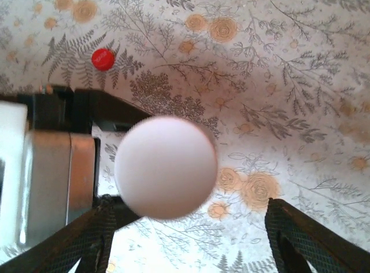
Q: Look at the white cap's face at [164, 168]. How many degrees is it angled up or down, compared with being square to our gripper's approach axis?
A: 33 degrees up
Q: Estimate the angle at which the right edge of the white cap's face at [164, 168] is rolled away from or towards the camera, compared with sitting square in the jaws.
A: 6 degrees away from the camera
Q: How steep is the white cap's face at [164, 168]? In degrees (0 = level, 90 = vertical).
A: 13 degrees
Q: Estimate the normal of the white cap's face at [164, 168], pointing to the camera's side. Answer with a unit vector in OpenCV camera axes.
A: x=0.09, y=-0.10, z=-0.99
